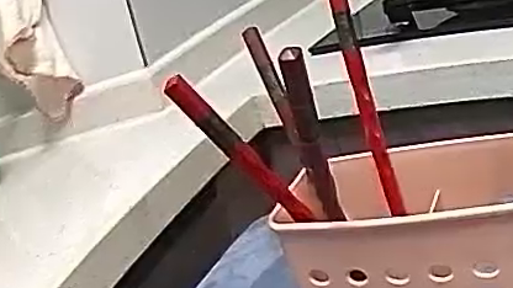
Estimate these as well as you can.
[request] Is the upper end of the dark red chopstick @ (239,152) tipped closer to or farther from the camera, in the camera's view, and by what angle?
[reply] closer to the camera by 23°
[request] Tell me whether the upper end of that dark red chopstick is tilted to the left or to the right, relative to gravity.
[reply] to the left
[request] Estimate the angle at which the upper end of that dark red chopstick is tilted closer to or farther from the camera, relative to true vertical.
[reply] closer to the camera by 5°
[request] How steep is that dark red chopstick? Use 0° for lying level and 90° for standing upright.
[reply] 67°
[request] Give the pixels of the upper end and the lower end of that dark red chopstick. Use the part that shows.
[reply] (168,79) and (312,225)
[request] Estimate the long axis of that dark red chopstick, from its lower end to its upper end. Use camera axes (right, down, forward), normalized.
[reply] x=-0.65, y=-0.65, z=-0.39
